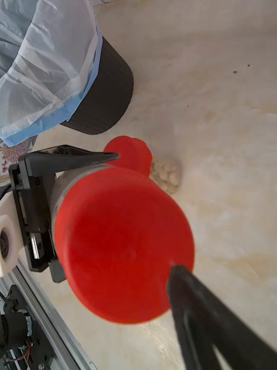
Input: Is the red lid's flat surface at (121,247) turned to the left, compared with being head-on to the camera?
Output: no
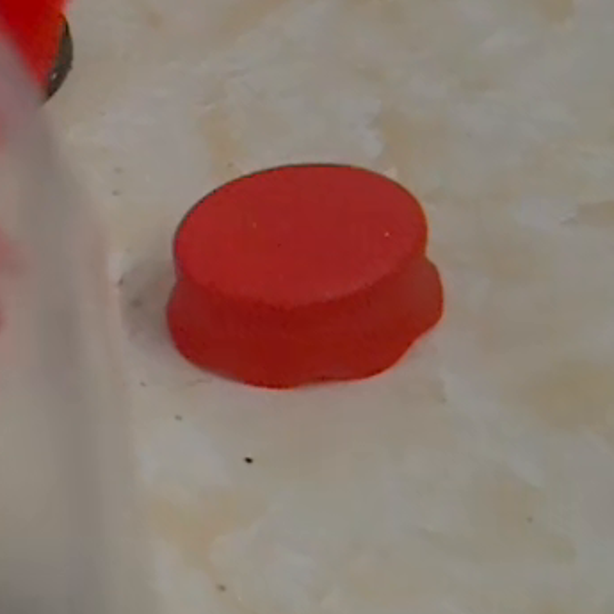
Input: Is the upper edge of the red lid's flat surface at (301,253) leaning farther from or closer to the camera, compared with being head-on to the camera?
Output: farther from the camera
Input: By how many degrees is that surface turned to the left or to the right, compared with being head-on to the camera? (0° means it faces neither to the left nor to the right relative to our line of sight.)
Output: 3° to the left
